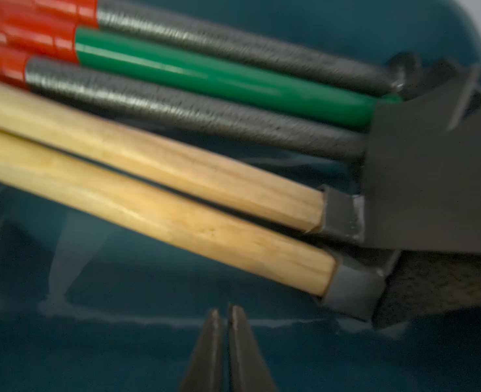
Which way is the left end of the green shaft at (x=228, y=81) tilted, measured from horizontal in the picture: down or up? up
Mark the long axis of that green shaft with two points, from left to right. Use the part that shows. (x=75, y=43) and (x=372, y=116)
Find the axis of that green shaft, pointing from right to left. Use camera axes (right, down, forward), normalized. x=-0.96, y=-0.16, z=-0.23
